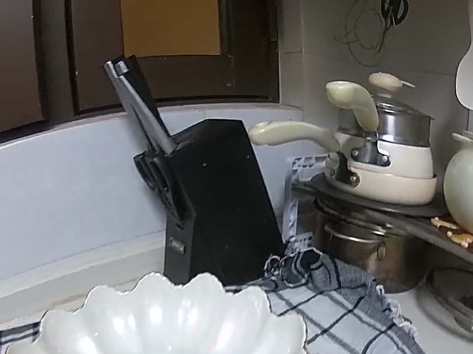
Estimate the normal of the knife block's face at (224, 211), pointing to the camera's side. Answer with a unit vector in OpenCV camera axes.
x=0.53, y=0.16, z=-0.83

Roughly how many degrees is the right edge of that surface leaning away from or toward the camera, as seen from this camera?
away from the camera by 31°

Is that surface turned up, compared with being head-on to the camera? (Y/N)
N

